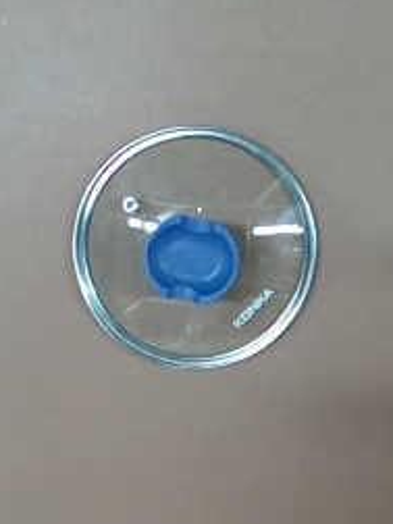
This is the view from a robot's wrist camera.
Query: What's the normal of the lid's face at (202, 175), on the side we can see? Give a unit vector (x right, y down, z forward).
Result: [-0.05, 0.11, -0.99]
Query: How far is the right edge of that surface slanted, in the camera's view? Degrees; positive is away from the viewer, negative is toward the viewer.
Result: -3
